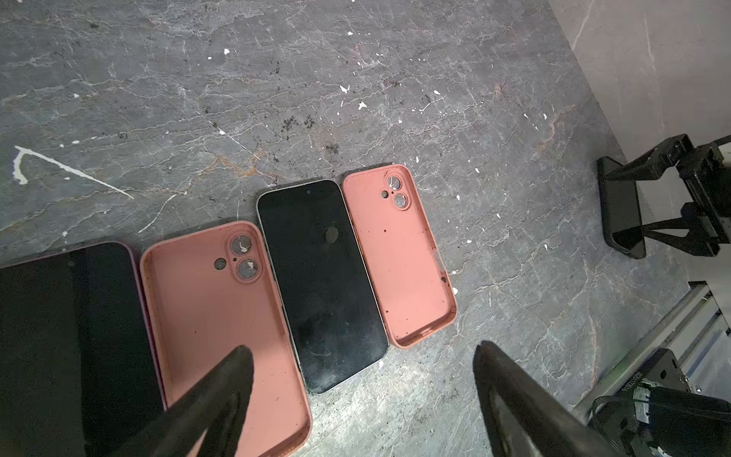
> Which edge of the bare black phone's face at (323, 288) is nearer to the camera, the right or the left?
left
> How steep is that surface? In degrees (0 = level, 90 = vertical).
2 deg
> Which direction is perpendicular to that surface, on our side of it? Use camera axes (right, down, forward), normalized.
x=0.36, y=-0.21, z=-0.91
